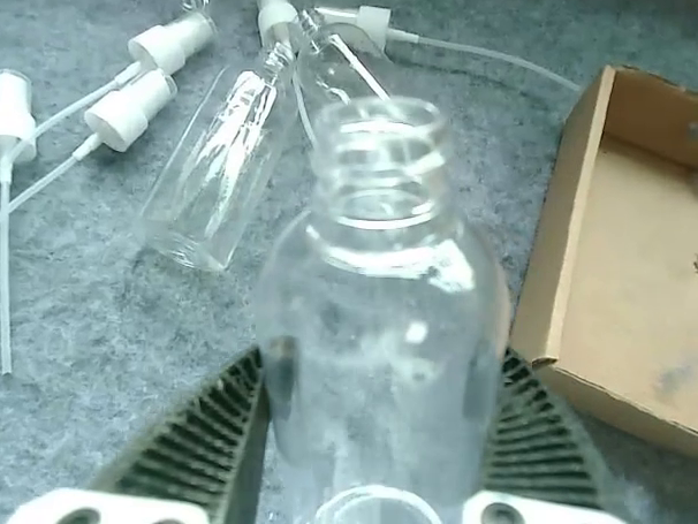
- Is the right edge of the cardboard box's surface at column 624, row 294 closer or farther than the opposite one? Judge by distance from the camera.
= Farther.
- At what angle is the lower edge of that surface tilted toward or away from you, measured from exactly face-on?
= 21° toward.
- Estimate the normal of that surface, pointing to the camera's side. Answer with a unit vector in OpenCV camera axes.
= [0.12, -0.35, -0.93]
